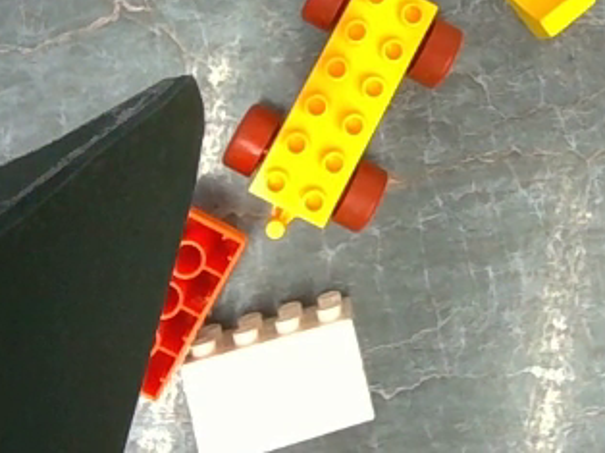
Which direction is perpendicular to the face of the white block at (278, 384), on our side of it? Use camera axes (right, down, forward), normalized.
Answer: [-0.01, 0.19, -0.98]
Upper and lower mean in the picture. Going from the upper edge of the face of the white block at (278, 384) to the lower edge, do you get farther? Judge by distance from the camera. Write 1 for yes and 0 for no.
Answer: 1
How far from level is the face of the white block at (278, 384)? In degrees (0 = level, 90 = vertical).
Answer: 1 deg
